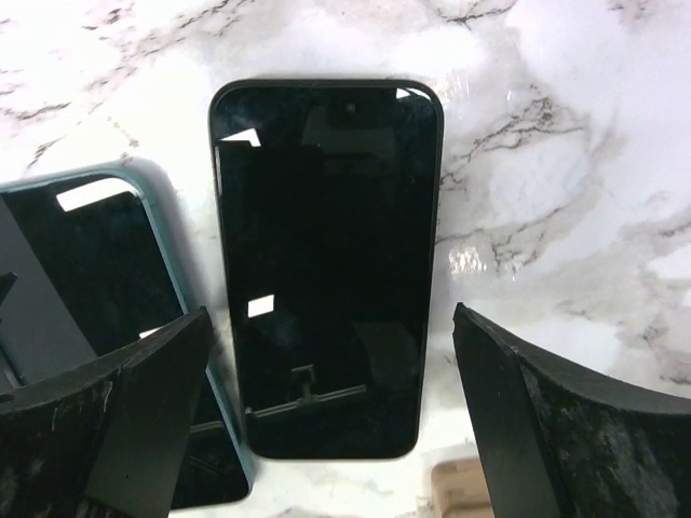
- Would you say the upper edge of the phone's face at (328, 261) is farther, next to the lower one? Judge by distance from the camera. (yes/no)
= no
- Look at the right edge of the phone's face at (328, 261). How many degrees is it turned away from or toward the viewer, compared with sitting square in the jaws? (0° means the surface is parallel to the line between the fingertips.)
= away by 1 deg
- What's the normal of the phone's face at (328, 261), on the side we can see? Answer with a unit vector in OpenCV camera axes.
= [0.01, 0.34, -0.94]
